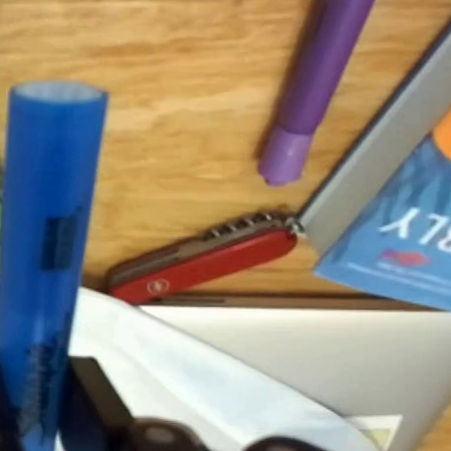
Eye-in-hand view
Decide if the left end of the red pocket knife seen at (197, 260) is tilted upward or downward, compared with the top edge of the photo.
down
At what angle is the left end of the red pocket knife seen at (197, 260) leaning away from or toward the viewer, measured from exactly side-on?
0 deg
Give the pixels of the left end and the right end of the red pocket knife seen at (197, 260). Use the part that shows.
(107, 292) and (296, 225)
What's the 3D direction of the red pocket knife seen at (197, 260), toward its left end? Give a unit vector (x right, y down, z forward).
(-0.94, 0.35, -0.04)
